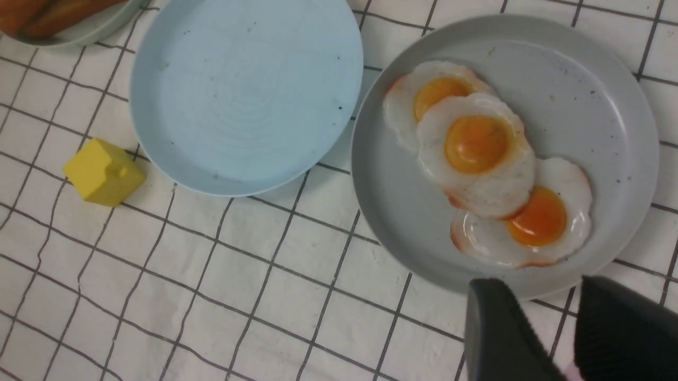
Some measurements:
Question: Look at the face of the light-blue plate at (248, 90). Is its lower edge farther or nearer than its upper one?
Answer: Nearer.

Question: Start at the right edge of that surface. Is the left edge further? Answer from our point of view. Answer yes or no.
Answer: Yes.

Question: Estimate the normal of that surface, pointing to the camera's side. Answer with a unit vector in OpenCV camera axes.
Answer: [-0.25, -0.18, -0.95]

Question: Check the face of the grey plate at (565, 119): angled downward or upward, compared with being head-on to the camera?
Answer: Upward.

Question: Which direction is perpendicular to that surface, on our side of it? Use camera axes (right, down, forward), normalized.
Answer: [-0.26, -0.21, -0.94]

